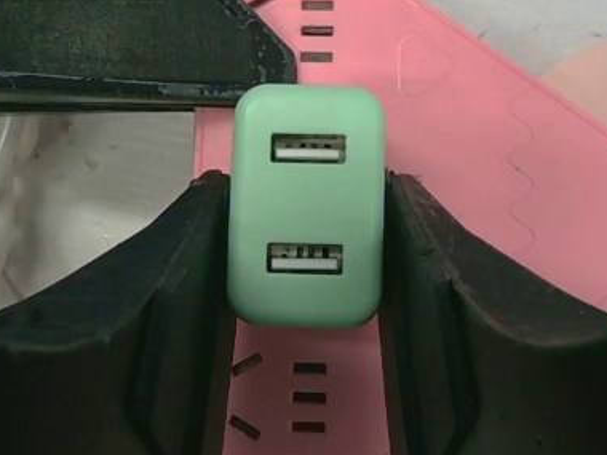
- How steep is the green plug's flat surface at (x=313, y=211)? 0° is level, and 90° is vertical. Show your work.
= Normal (right, down, forward): [-0.01, 0.06, -1.00]
Up: [-0.08, -0.01, -1.00]
Result: 6°
